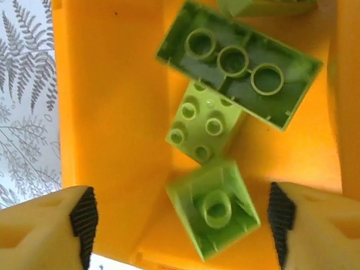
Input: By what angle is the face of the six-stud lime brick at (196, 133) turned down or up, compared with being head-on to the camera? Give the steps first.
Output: Normal (right, down, forward): x=-0.49, y=0.22, z=-0.84
Result: 14° down
